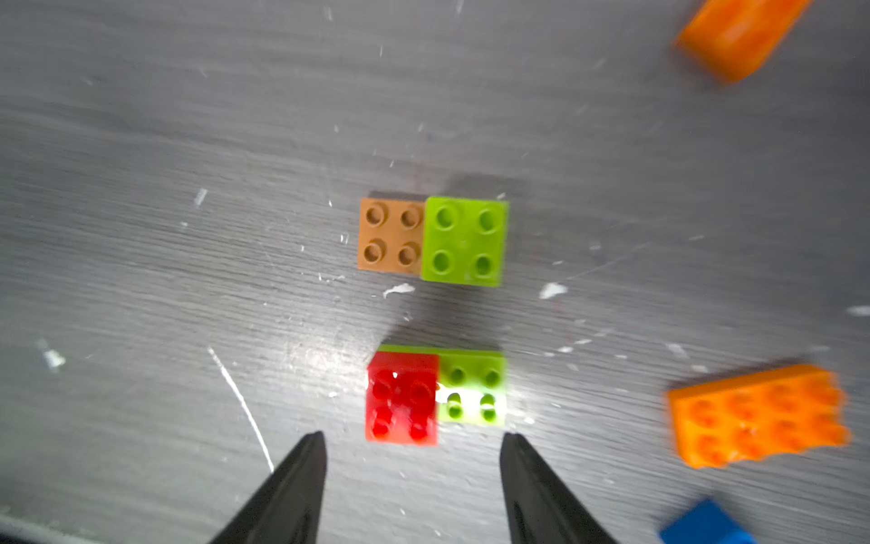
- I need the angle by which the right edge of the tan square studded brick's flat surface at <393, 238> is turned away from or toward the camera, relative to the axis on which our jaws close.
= 4 degrees toward the camera
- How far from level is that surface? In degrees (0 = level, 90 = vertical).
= 2 degrees
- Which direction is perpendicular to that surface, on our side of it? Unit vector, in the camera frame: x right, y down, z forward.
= (-0.03, 0.12, -0.99)
